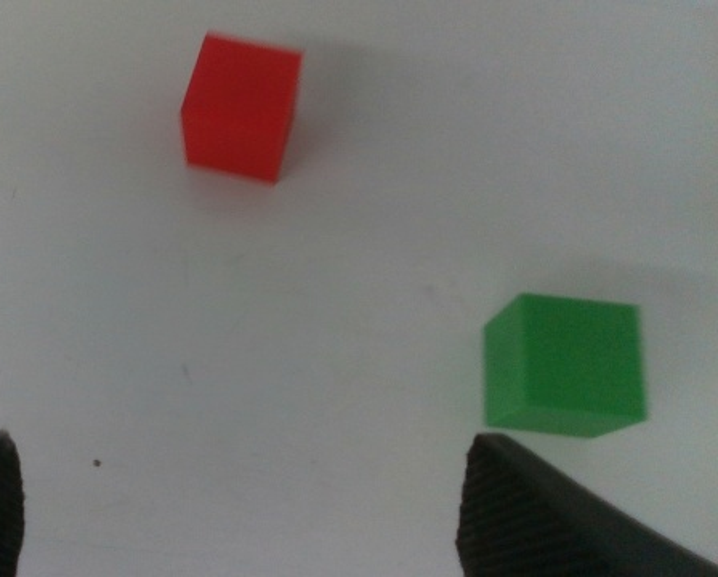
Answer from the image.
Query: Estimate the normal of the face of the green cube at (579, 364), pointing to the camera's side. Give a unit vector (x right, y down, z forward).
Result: [0.12, -0.35, -0.93]
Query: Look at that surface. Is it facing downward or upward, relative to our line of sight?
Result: Upward
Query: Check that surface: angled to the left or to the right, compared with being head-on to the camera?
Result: To the right
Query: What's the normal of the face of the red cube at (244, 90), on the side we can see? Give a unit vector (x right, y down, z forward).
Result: [0.21, -0.28, -0.94]
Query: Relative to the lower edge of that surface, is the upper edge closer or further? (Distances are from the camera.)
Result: Further
